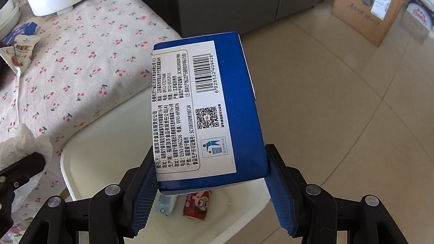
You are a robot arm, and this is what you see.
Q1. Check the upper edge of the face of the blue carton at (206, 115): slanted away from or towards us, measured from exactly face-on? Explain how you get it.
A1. Normal (right, down, forward): [-0.02, -0.24, -0.97]
Result: Away from us

